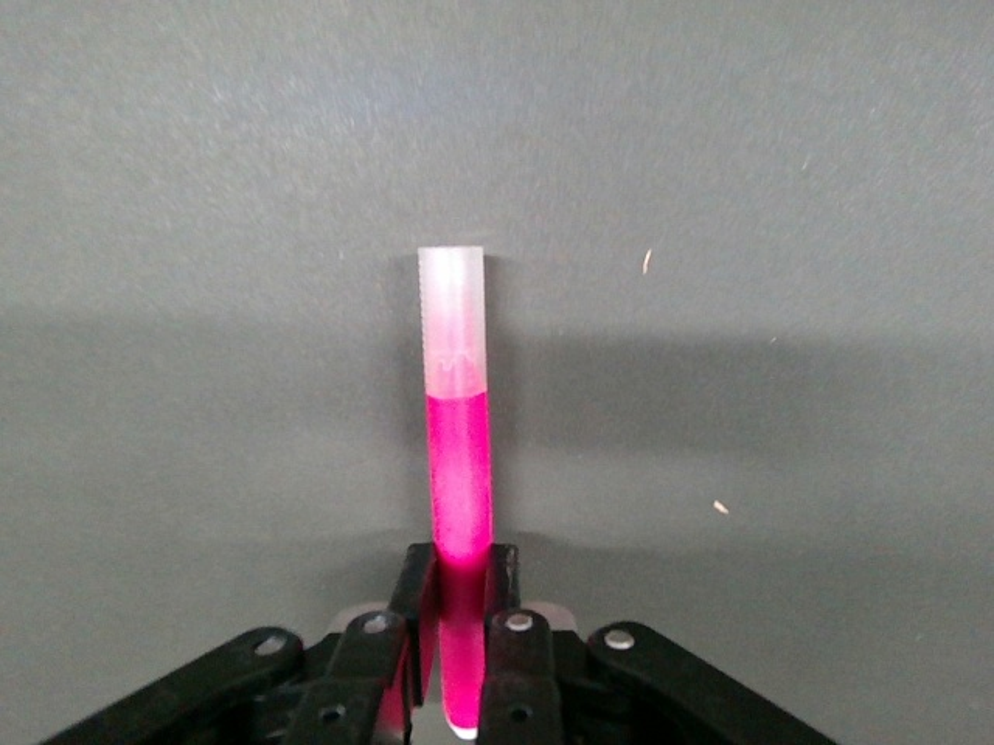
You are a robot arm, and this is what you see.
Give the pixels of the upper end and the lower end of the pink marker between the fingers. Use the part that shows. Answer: x=454, y=247 and x=464, y=735
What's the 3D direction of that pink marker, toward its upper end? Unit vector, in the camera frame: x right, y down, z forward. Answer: x=-0.01, y=-0.98, z=-0.18
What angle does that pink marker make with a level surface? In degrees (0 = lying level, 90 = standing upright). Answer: 1°
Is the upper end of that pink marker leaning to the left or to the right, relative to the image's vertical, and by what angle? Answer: to the left by 1°
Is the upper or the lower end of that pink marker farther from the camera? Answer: the lower end
